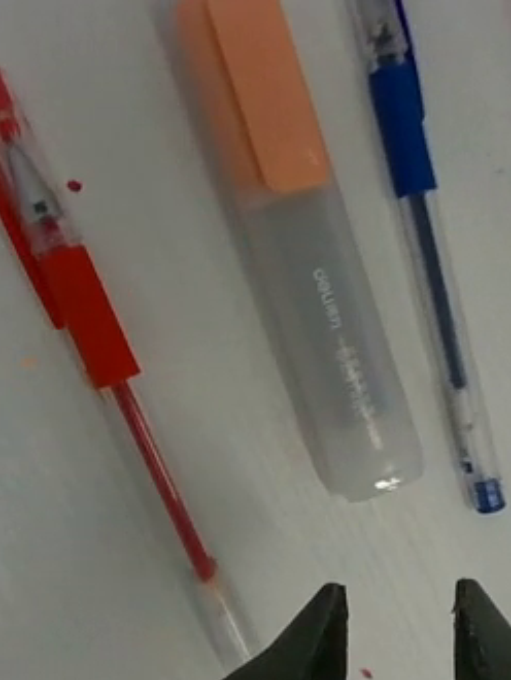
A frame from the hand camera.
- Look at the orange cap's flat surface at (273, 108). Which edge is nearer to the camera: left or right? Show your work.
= Normal (right, down, forward): [0.28, -0.03, -0.96]
Result: The left edge.
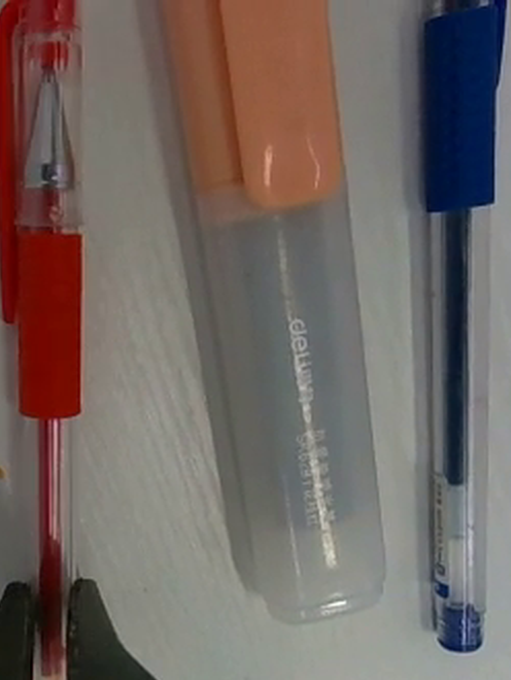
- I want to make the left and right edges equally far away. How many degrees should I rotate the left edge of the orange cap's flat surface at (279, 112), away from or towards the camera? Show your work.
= Normal (right, down, forward): [0.33, 0.16, -0.93]
Result: Turn it 21° away from the camera.
